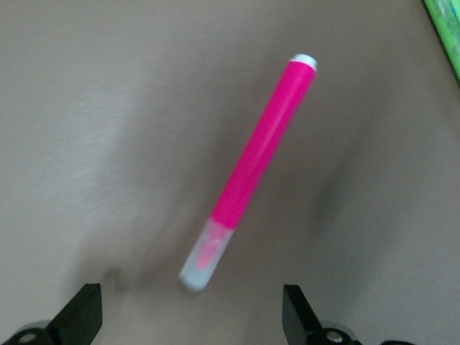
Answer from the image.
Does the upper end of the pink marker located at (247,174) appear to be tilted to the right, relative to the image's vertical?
yes

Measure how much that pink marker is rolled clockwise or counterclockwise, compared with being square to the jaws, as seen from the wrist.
CW by 27 degrees

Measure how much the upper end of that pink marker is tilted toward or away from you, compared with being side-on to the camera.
toward by 5 degrees

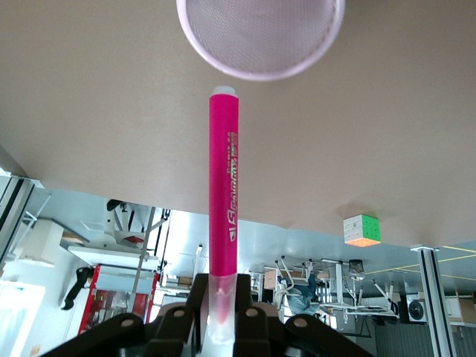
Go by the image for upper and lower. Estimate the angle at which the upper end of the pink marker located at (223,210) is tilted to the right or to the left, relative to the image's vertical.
right by 1 degree

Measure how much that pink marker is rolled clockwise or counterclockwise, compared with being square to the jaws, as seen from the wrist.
CW by 2 degrees

